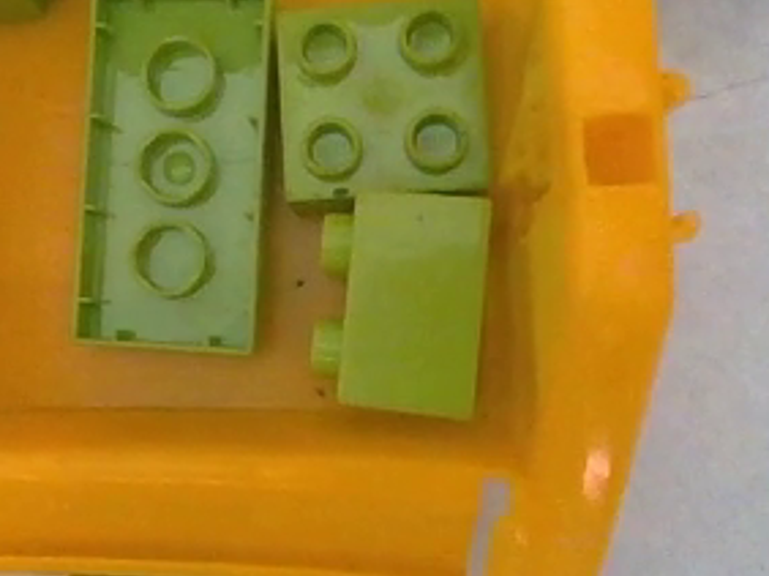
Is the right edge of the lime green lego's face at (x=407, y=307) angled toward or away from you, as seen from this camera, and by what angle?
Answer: Toward me by 2°.
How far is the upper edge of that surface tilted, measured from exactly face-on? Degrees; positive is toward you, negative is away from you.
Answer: -2
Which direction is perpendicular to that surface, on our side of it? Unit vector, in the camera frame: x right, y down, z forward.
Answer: (-0.06, -0.05, -1.00)
